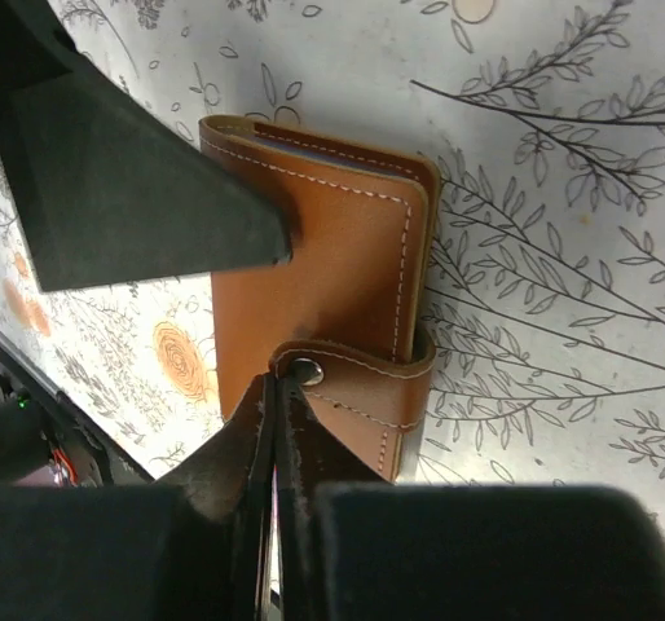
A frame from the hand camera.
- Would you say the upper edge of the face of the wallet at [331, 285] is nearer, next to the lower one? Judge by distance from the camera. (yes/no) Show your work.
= Normal (right, down, forward): x=-0.55, y=0.39, z=-0.74
Result: yes
